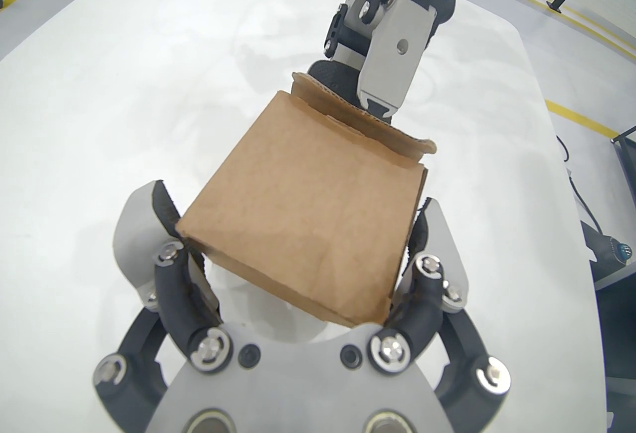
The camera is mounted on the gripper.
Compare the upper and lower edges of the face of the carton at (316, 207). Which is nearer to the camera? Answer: Lower.
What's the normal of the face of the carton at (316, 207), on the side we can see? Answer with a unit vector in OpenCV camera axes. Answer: (0.24, -0.34, -0.91)
